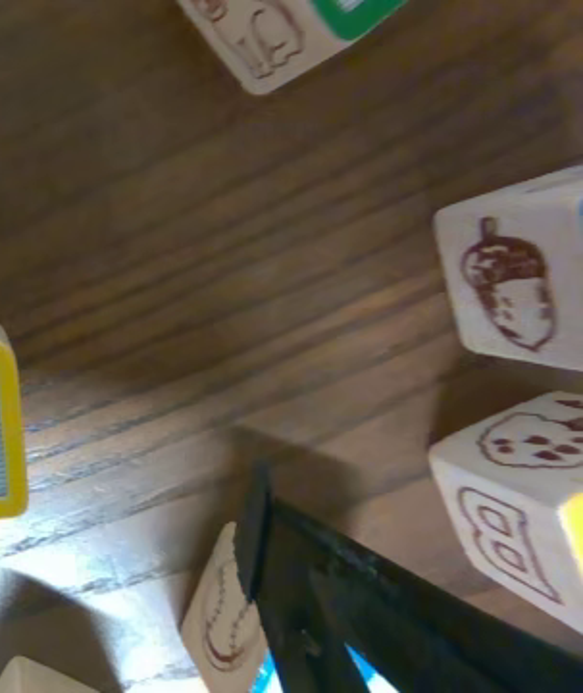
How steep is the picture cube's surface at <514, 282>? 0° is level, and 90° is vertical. 89°
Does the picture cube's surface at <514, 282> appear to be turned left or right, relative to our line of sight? left
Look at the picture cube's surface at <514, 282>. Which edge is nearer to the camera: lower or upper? upper
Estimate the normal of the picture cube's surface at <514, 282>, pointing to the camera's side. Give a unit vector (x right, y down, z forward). x=-0.86, y=0.32, z=-0.39
